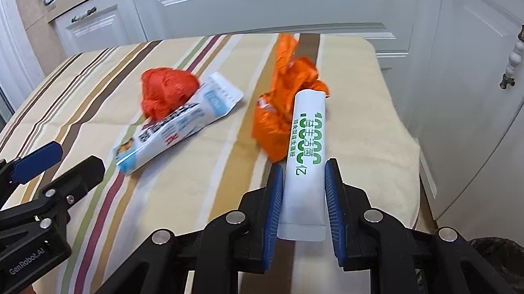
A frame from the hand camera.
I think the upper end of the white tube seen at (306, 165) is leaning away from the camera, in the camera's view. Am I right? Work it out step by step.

Ends: upper (310, 89); lower (301, 240)
Axis, lower to upper (right, down, forward): x=0.14, y=-0.89, z=0.43
Result: Yes.

